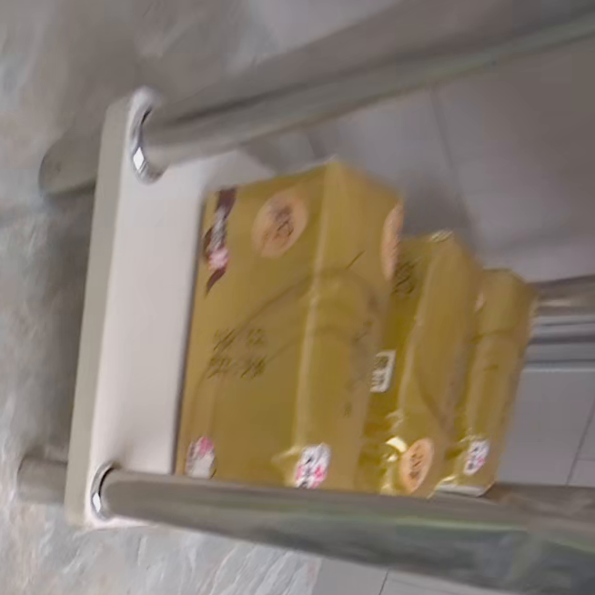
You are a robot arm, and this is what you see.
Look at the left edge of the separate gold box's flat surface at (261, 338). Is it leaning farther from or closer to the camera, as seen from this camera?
farther
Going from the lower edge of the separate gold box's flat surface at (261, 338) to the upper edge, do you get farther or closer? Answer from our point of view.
farther
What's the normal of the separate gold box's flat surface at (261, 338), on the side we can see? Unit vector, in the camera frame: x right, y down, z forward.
x=-0.36, y=-0.18, z=-0.92
